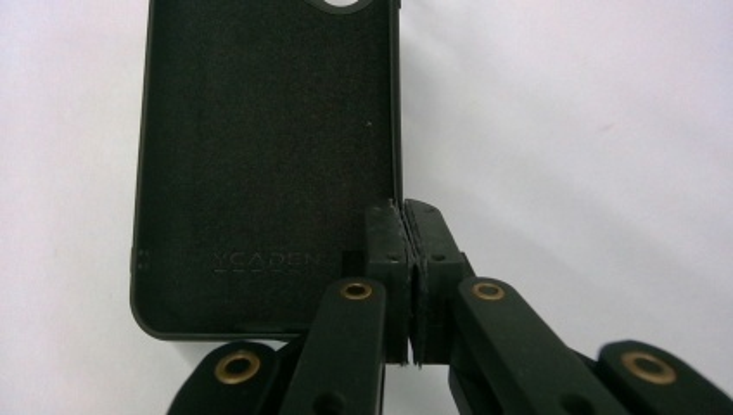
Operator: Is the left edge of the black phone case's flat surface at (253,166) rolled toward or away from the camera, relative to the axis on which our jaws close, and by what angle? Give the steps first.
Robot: Normal (right, down, forward): [0.03, -0.10, -0.99]
Line between the fingertips: [1.00, 0.01, 0.01]
Result: toward the camera by 1 degree
